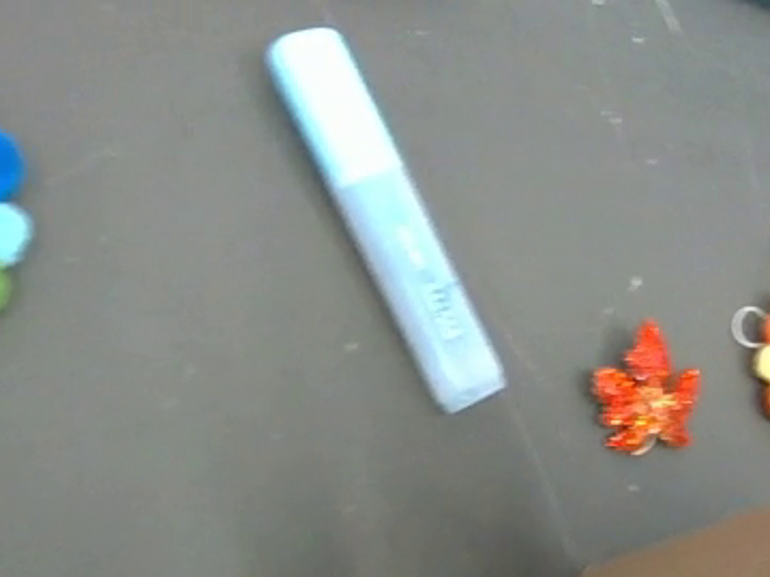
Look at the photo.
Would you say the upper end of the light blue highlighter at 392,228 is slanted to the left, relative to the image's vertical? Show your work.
Ends: upper 292,31; lower 479,401
Result: Yes
